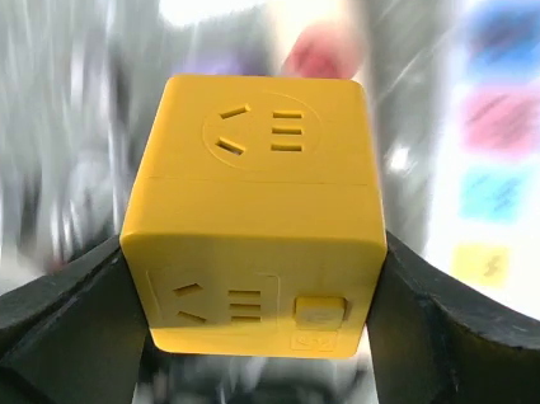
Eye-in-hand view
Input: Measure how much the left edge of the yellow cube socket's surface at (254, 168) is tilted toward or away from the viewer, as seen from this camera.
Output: Away from the viewer by 1 deg.
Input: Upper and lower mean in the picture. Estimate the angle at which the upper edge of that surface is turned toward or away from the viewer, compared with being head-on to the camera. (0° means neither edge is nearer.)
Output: Away from the viewer by 43 deg.
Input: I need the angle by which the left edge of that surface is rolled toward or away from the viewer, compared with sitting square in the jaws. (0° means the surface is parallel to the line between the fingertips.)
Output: Toward the viewer by 1 deg.
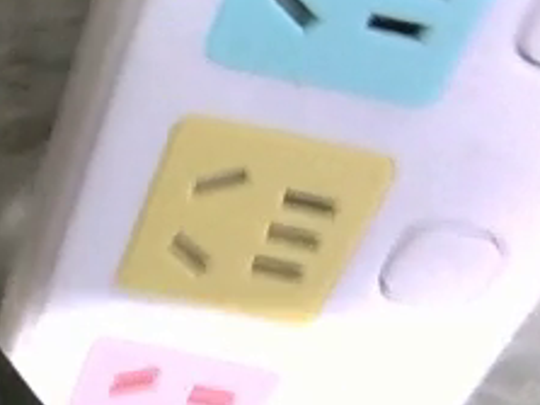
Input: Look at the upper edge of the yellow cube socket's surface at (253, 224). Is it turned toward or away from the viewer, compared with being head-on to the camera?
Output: Toward the viewer.
